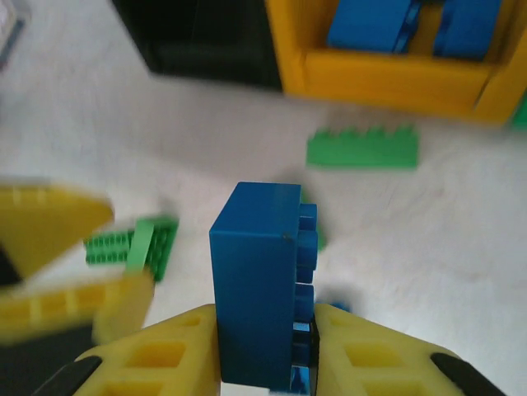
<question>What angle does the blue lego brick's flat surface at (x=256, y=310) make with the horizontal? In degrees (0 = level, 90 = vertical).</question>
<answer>24°</answer>
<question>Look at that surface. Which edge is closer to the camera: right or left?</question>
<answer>the right edge</answer>
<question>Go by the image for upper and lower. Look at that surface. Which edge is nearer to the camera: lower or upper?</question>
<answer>the upper edge</answer>
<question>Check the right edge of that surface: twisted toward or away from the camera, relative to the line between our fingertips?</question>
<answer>toward the camera</answer>
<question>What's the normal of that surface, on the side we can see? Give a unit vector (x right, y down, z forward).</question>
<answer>(-0.14, 0.35, -0.93)</answer>
